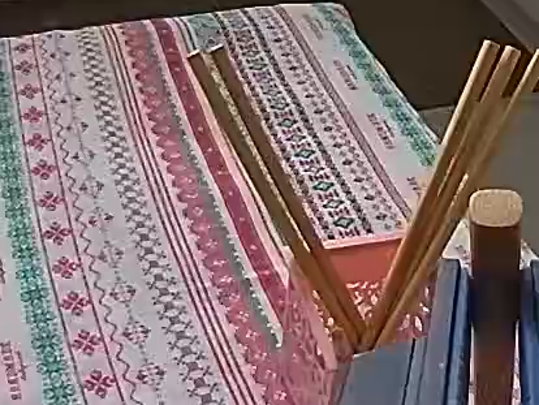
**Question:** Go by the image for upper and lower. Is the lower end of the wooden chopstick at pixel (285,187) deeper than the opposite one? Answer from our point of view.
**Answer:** yes

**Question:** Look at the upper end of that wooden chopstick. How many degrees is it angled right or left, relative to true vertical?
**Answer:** 35 degrees left

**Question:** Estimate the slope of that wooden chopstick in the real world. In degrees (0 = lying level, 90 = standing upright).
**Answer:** 52 degrees

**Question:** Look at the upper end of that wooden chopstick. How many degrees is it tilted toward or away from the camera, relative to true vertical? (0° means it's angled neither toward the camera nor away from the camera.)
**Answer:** 19 degrees away

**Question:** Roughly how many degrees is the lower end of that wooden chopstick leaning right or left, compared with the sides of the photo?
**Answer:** 27 degrees right

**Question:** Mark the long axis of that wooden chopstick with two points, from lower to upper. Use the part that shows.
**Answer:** (358,327) and (217,45)

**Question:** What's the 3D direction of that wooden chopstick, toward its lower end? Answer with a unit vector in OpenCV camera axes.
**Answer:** x=0.43, y=0.84, z=0.34

